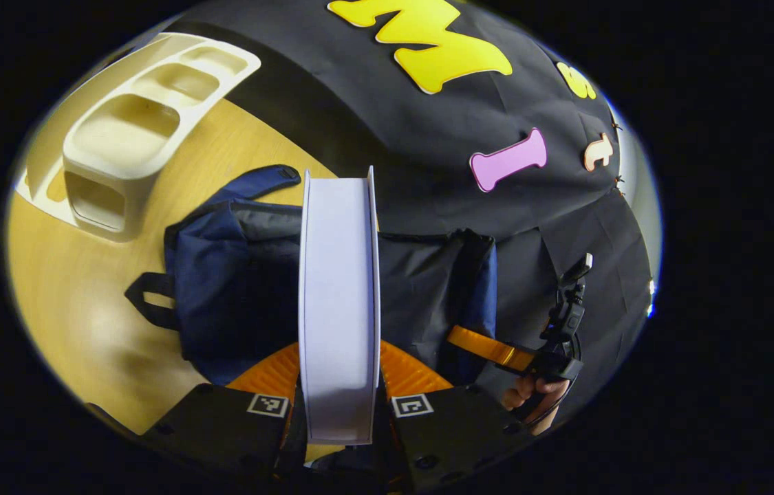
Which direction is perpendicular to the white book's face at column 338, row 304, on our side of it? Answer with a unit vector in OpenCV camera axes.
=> [0.21, -0.27, -0.94]
